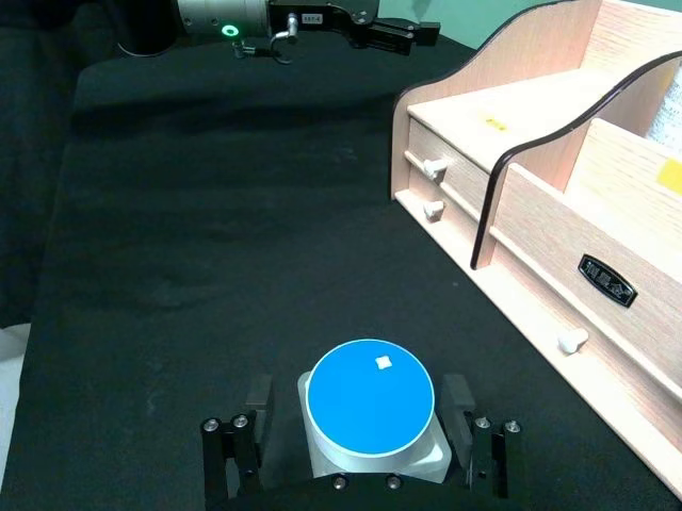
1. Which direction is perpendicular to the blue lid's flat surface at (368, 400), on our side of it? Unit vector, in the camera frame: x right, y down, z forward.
[-0.04, -0.73, -0.68]
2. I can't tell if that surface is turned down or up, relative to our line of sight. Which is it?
Up
